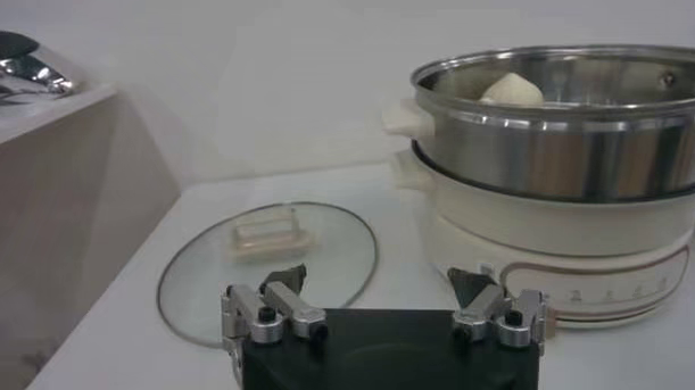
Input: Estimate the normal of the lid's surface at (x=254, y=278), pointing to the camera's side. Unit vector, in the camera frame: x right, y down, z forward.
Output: [-0.12, -0.86, -0.49]
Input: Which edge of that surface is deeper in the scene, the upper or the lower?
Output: Upper.
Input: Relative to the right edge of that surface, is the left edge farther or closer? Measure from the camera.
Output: Farther.
